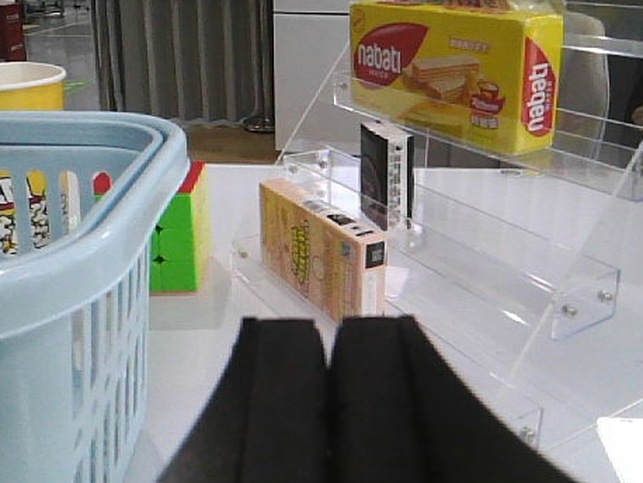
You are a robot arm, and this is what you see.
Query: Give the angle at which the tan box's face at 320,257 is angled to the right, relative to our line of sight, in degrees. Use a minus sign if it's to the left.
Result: -60
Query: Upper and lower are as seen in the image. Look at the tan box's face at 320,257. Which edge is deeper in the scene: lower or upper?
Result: The lower edge.
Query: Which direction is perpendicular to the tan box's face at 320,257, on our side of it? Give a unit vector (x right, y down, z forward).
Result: [-0.85, 0.20, -0.49]
